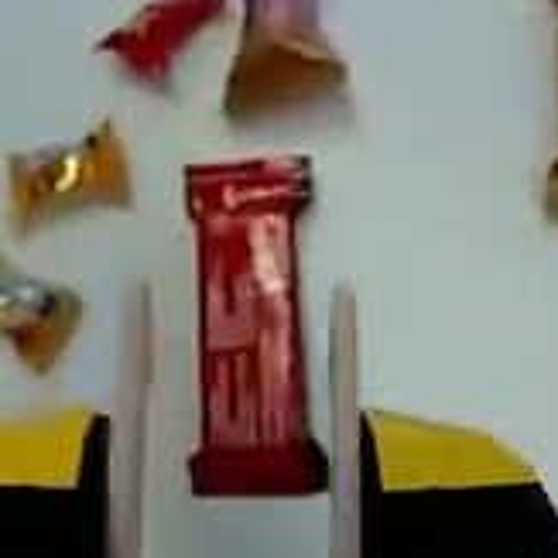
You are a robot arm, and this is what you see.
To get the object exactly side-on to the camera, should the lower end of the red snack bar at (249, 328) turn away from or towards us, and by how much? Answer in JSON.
{"turn": "away", "degrees": 14}
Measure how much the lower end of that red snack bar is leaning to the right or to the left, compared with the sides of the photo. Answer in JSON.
{"direction": "right", "degrees": 3}
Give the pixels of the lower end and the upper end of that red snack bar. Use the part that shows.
(258, 496) and (240, 159)
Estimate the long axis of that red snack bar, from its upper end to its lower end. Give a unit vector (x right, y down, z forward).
(0.07, 0.96, -0.29)
